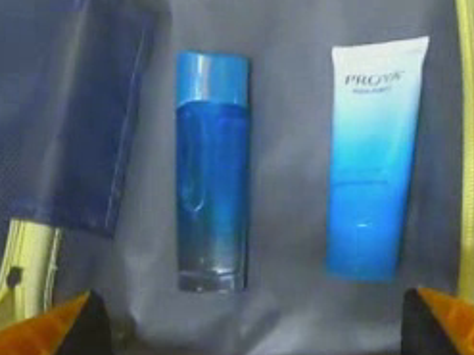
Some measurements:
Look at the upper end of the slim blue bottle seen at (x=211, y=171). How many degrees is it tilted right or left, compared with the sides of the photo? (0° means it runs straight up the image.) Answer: left by 1°
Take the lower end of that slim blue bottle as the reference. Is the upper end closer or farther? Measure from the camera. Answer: farther
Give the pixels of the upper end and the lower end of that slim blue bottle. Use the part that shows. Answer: (x=210, y=50) and (x=214, y=292)
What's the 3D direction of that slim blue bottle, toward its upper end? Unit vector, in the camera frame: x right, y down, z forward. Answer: (-0.02, -0.99, 0.16)
